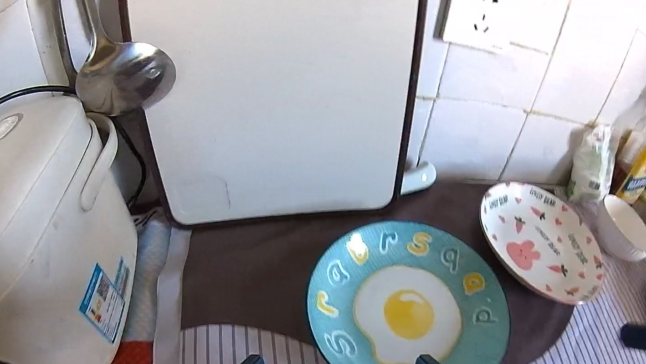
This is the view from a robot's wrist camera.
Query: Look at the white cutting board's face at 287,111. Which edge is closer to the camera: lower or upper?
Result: Upper.
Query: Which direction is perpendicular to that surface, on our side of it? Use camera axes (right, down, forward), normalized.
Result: (0.13, 0.53, -0.84)
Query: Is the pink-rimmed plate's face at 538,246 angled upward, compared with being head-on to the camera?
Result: Yep.
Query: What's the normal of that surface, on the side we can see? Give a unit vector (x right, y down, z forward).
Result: (0.03, -0.76, -0.65)
